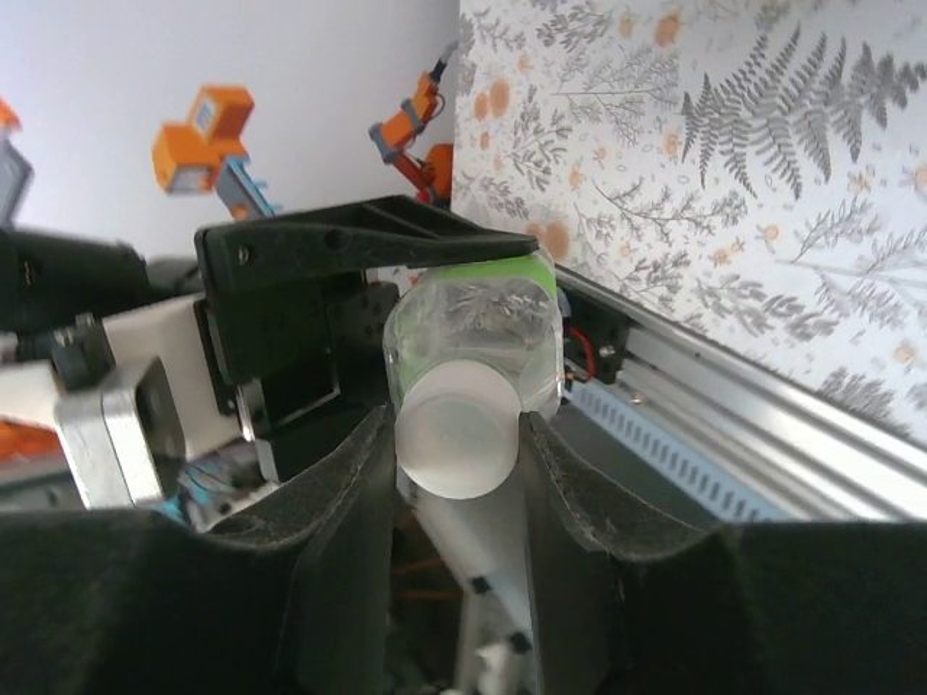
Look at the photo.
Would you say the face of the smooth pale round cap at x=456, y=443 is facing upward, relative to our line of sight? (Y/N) N
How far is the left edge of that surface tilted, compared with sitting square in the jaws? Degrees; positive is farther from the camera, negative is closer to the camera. 5
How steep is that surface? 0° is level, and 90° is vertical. 56°
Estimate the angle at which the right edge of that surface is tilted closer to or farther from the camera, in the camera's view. closer by 6°
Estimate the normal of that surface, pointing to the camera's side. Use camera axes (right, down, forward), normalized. [-0.09, 0.20, -0.97]
